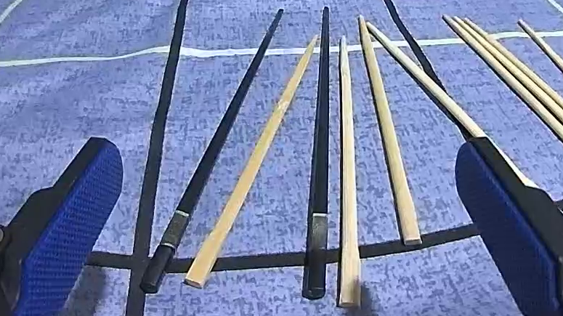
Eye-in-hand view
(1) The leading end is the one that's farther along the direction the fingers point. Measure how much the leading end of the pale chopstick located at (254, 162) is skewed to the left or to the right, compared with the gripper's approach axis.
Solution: right by 17°
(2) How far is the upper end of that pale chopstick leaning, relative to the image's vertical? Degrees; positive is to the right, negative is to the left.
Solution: 26
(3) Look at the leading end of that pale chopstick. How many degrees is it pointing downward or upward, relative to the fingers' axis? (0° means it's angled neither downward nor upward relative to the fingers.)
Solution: up by 13°
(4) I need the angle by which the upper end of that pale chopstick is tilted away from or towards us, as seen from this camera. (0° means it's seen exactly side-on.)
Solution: away by 45°
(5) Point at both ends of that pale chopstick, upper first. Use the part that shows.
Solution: (315, 36) and (191, 286)
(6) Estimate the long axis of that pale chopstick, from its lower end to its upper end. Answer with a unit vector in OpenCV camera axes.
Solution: x=0.29, y=-0.69, z=0.66
